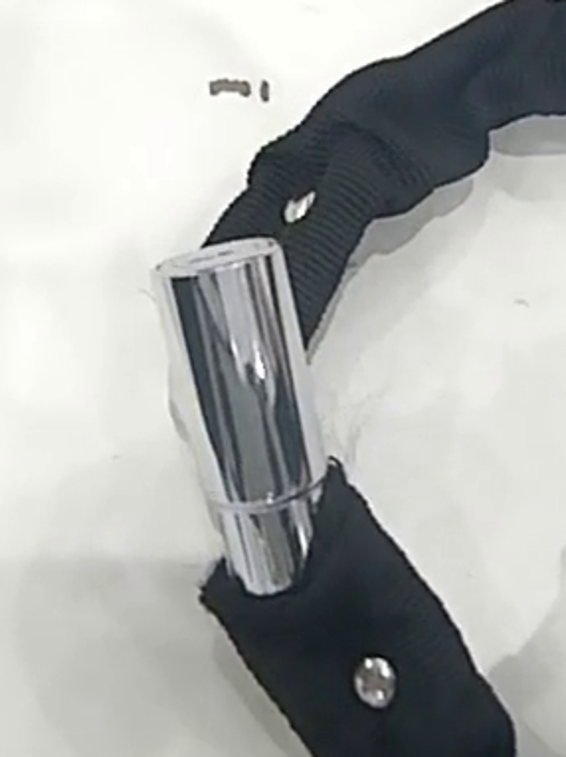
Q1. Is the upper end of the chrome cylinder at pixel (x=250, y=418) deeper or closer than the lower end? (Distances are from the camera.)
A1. Closer.

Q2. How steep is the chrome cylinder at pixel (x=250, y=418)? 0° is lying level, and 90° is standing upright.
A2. 29 degrees.

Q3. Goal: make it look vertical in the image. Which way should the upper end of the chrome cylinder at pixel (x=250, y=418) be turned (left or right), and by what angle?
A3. Turn it right by 7 degrees.

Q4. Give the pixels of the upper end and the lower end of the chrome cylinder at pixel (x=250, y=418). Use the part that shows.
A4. (x=227, y=242) and (x=273, y=596)

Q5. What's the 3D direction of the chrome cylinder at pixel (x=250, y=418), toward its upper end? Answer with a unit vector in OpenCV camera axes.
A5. (-0.12, -0.97, -0.21)

